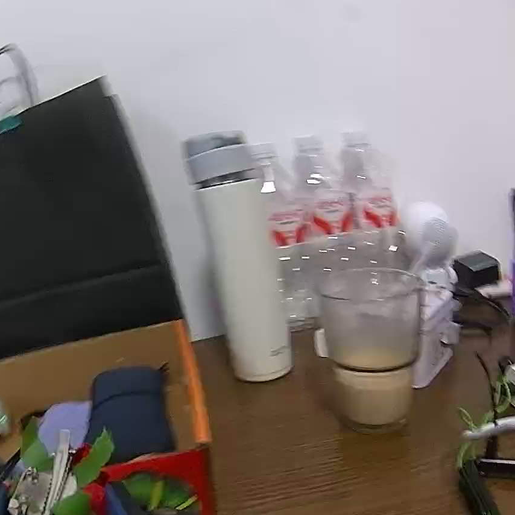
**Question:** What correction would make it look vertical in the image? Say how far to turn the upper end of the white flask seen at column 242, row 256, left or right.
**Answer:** turn it 11° right

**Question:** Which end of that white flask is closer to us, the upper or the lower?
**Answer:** the upper end

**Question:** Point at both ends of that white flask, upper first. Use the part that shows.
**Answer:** column 212, row 133 and column 262, row 381

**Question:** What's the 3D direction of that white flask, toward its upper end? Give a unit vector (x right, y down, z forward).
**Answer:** (-0.17, -0.97, -0.18)

